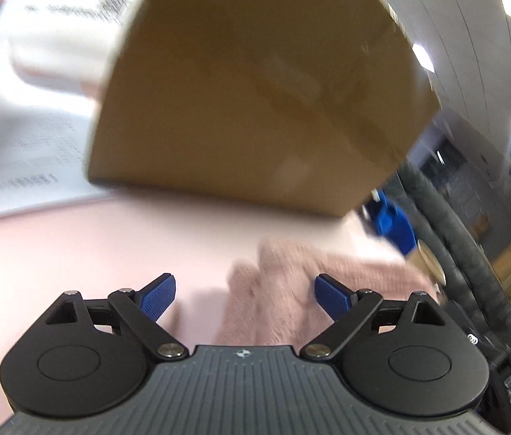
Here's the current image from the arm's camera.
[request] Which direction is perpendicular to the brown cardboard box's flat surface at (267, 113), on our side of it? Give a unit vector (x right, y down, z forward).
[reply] (0.36, 0.75, -0.56)
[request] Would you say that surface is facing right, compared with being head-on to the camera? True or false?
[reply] true
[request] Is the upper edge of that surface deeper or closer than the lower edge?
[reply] closer
